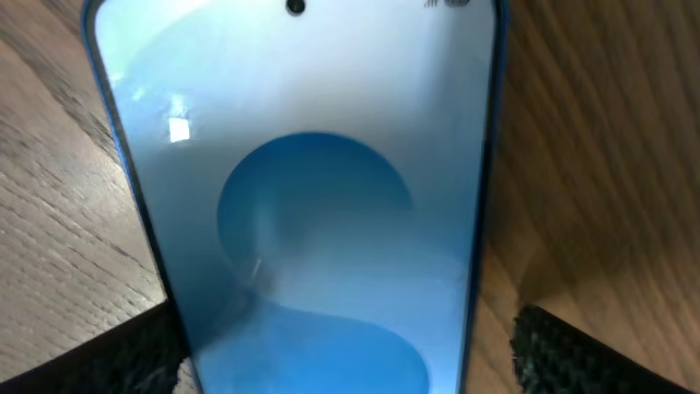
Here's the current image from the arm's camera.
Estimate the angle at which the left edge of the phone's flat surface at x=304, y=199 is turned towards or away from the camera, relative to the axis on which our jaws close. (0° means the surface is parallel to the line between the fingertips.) towards by 5°
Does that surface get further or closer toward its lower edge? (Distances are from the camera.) further
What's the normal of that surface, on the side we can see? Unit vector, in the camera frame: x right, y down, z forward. x=0.07, y=0.36, z=-0.93
